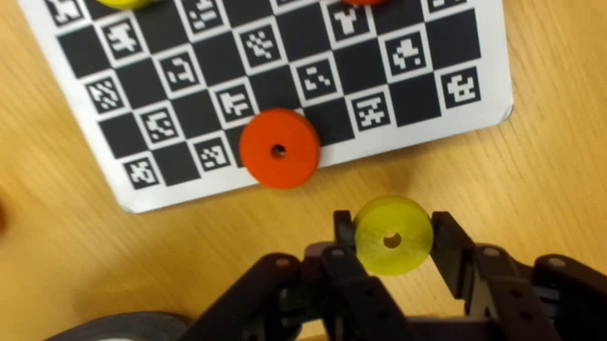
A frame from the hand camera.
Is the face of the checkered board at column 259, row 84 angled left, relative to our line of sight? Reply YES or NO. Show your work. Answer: Normal (right, down, forward): [-0.14, 0.31, -0.94]
Result: YES
